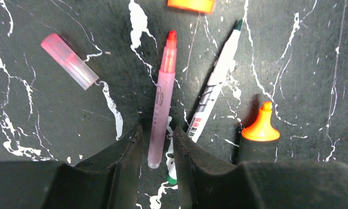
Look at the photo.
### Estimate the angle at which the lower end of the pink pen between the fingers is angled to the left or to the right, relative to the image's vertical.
left by 8 degrees

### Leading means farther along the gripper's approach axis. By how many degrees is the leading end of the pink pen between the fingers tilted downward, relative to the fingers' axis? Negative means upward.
-62

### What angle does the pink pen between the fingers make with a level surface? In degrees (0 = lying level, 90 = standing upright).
1 degree

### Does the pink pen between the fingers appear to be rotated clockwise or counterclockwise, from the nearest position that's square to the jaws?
CW

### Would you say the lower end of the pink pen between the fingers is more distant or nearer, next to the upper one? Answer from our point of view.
more distant

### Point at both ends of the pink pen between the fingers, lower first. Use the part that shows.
(153, 168) and (173, 30)

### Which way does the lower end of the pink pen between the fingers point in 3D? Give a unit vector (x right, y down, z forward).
(-0.16, 0.92, 0.36)

